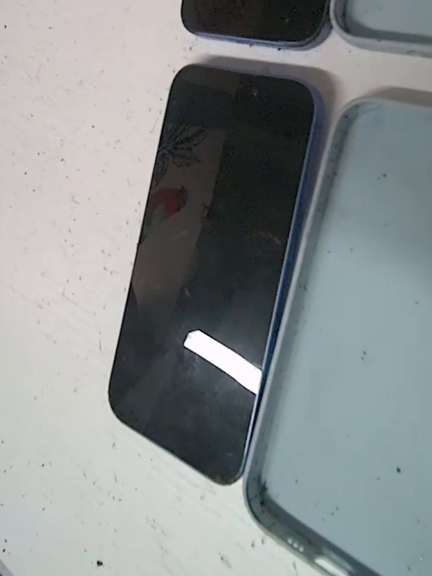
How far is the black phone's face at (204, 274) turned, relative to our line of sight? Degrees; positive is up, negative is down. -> -5
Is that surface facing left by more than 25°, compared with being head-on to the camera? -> yes
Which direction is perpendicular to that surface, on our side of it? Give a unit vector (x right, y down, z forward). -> [-0.53, 0.09, -0.84]
